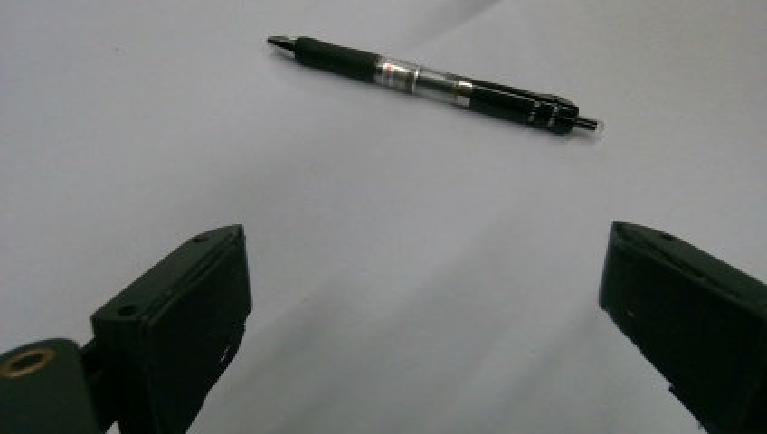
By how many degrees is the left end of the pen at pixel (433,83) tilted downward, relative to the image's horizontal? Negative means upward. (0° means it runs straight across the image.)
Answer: -14
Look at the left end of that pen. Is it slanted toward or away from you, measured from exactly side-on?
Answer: away
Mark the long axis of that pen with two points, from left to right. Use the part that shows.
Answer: (268,42) and (602,127)
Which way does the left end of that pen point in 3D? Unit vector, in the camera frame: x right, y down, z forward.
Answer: x=-0.94, y=-0.30, z=0.16
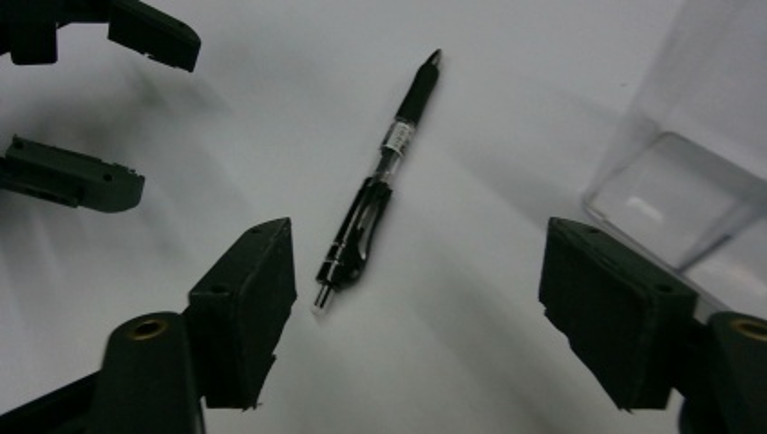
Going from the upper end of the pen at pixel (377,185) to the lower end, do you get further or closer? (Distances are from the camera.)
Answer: closer
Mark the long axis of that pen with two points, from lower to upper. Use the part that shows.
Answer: (319,314) and (438,50)
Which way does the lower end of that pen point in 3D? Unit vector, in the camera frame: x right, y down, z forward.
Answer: x=-0.35, y=0.84, z=-0.41
